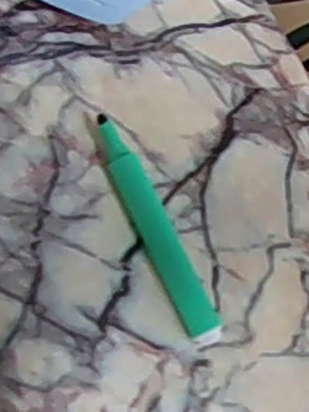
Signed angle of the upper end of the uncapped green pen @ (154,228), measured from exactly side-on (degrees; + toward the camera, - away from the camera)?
-6
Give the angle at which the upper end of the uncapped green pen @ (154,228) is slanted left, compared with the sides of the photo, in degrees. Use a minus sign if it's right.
26
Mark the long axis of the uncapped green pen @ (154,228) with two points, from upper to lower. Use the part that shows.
(99,115) and (210,342)
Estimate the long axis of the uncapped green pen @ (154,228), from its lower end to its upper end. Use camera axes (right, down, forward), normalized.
[-0.44, -0.89, 0.13]
